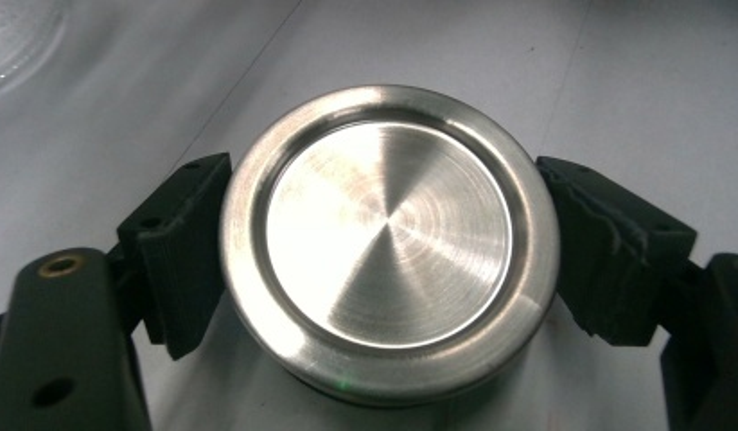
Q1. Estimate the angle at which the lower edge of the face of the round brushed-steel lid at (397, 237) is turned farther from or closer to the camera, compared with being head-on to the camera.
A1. 18 degrees closer

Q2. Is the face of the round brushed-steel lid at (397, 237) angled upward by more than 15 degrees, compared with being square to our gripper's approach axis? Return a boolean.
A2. True

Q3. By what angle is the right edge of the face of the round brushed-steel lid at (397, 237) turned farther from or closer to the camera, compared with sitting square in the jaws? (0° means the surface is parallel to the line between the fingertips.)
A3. 0 degrees

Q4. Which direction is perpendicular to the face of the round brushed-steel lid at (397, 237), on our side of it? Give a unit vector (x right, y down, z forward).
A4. x=0.03, y=-0.37, z=-0.93

